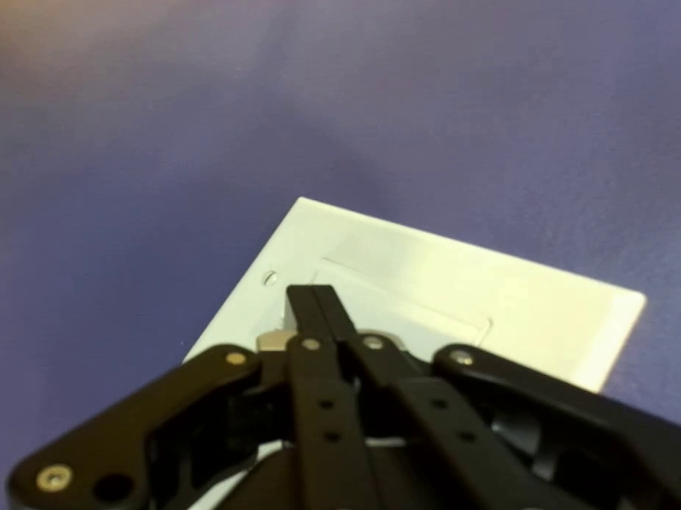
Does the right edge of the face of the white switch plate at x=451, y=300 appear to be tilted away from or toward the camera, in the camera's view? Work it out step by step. Normal (right, down, forward): (-0.36, -0.54, -0.76)
Result: toward
